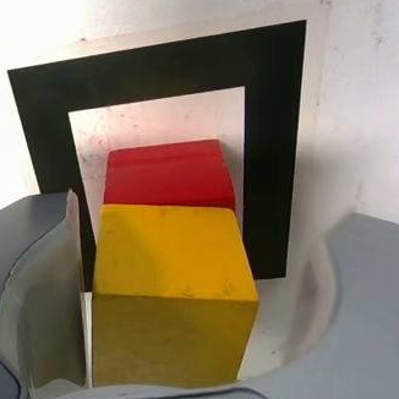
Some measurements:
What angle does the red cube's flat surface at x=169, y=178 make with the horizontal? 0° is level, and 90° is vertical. 89 deg.
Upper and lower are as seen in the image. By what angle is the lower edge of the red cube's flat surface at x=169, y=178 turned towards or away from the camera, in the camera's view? 61 deg towards.
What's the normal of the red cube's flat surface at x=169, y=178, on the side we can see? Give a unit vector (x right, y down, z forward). [-0.01, -0.85, -0.53]
